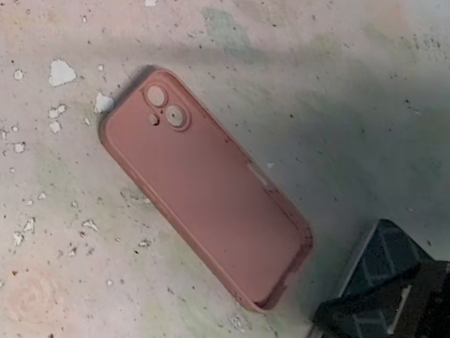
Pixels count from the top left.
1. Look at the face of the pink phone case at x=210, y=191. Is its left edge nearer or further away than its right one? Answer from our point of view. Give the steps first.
Normal (right, down, forward): (0.63, -0.22, -0.74)
Result: nearer
